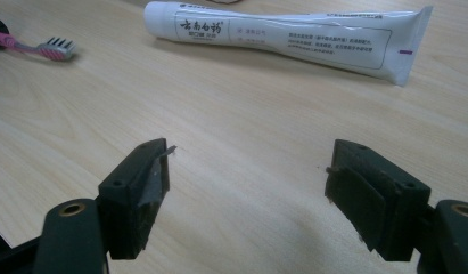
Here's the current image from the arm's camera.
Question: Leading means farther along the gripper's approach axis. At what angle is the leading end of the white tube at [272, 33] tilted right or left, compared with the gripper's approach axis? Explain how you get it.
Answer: Ends: left [144, 19]; right [418, 50]
Axis, right to left (right, down, forward): [-0.95, -0.21, 0.21]
Fingers: [-0.03, -0.31, 0.95]
Result: 72 degrees left

